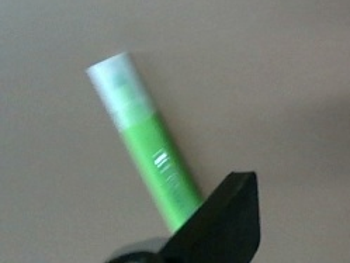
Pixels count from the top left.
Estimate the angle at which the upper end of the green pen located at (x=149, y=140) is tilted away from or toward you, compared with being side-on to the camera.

7° toward.

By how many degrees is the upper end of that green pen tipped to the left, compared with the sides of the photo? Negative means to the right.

27

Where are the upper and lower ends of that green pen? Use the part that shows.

(x=107, y=58) and (x=191, y=221)

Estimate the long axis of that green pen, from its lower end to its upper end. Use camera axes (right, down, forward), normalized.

(-0.45, -0.88, -0.13)

